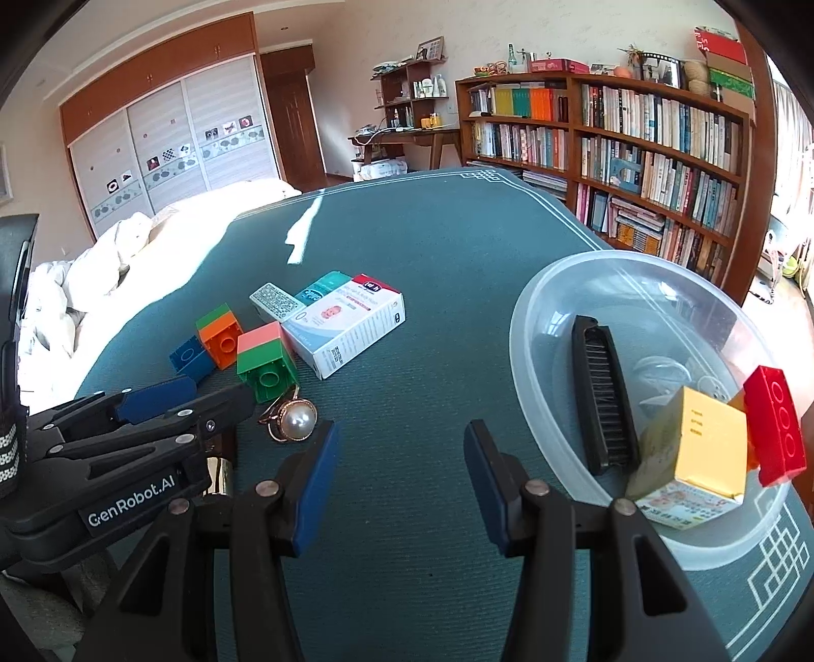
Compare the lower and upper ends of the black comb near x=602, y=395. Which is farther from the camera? Upper.
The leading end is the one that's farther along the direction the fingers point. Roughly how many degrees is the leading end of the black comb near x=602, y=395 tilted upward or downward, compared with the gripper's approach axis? 34 deg up.
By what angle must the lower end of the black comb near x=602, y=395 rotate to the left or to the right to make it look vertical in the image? Turn it 11 deg left.
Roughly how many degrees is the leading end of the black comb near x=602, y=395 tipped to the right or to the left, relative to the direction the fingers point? 14 deg right.
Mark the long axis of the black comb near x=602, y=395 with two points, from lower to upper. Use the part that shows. x=613, y=478 and x=581, y=314
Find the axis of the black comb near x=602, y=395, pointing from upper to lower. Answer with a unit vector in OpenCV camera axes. x=-0.18, y=0.70, z=-0.69
